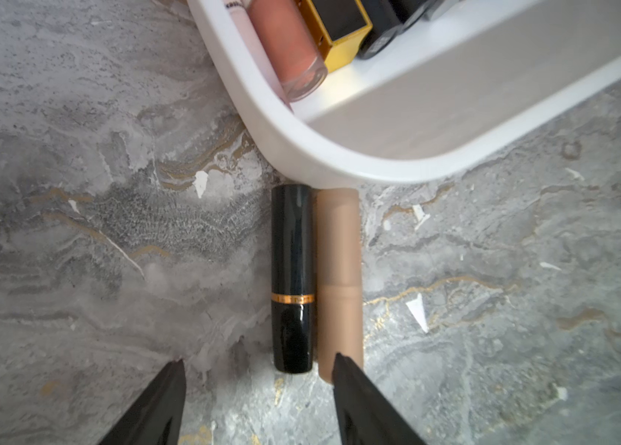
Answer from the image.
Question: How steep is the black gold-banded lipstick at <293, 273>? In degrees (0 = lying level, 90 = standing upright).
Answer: 0°

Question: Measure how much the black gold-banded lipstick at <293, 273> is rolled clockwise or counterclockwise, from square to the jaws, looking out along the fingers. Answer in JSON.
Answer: {"direction": "none", "degrees": 0}

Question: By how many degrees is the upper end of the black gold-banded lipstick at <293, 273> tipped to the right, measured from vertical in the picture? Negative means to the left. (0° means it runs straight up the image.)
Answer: -1

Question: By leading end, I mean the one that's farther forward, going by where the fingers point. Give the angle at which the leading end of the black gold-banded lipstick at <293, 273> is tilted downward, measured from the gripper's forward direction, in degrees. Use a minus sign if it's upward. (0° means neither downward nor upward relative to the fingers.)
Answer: -59

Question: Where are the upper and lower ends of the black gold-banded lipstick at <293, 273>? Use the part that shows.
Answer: <292, 184> and <294, 373>

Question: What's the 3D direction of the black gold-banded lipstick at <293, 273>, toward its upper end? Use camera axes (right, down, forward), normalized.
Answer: (-0.02, -1.00, 0.09)

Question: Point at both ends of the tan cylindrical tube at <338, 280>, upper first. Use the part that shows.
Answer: <336, 188> and <341, 384>

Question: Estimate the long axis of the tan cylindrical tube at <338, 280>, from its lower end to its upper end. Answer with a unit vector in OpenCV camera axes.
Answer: (-0.02, -1.00, 0.08)

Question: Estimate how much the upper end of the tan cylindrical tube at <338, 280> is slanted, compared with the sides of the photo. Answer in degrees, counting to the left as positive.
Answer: 1

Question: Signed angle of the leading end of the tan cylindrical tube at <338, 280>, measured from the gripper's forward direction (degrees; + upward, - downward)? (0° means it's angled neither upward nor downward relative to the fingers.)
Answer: 60

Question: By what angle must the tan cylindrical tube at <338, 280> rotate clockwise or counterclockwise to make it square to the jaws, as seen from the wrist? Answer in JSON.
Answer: {"turn": "none", "degrees": 0}

